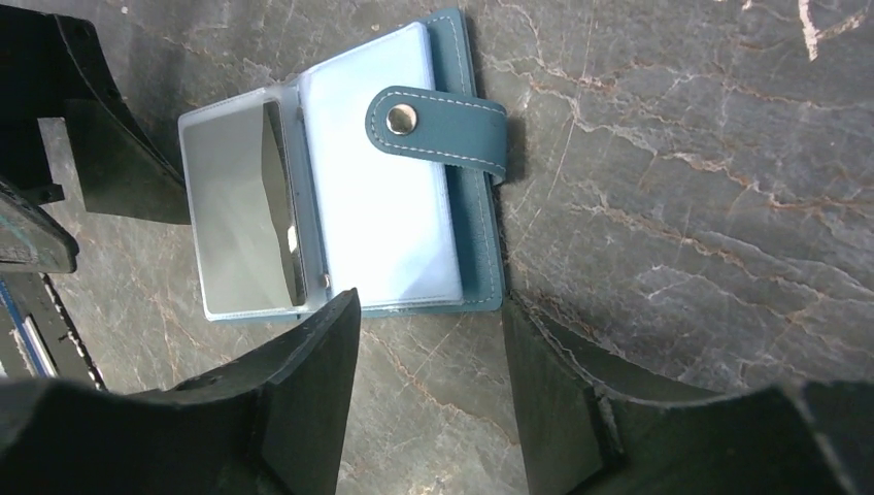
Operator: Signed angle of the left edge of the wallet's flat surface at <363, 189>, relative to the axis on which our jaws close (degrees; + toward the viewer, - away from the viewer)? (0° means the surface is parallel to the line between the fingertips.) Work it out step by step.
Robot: Normal (right, down, forward): (-0.39, 0.05, -0.92)
Line between the fingertips: (1.00, 0.00, 0.00)
Result: -23
